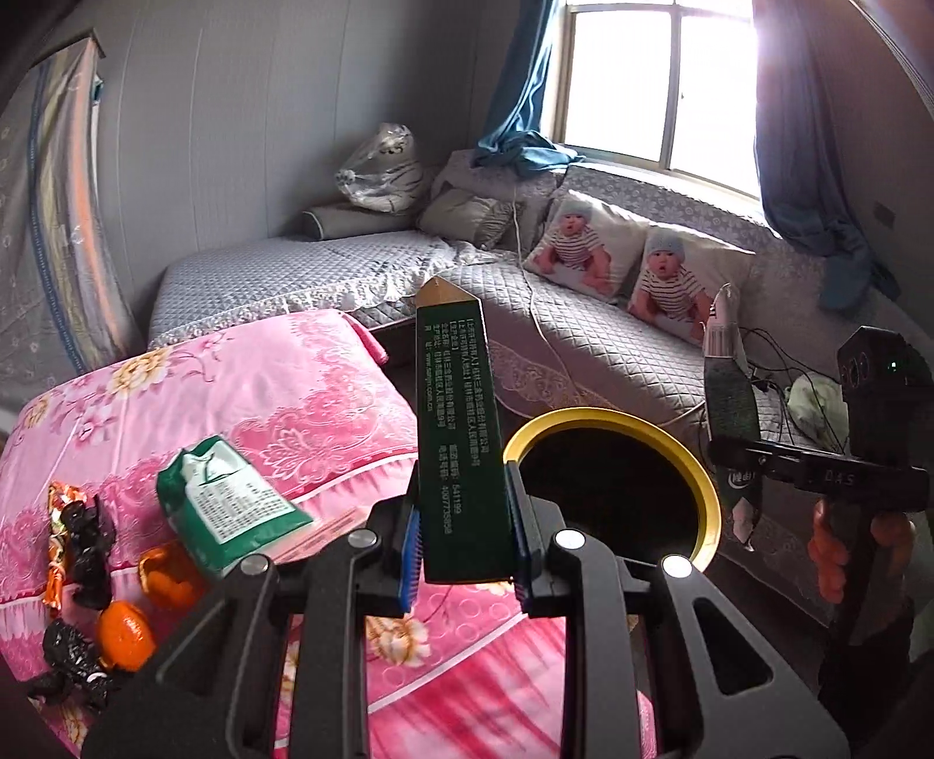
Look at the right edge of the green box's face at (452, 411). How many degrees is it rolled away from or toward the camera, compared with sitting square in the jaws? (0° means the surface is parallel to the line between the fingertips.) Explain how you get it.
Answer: Normal (right, down, forward): x=-0.07, y=-0.51, z=-0.86
Line between the fingertips: x=1.00, y=0.01, z=0.01
Result: 5° toward
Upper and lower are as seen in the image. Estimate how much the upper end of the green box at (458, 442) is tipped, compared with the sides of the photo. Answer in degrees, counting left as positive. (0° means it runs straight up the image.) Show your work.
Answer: Ends: upper (448, 300); lower (470, 583)
Result: 4
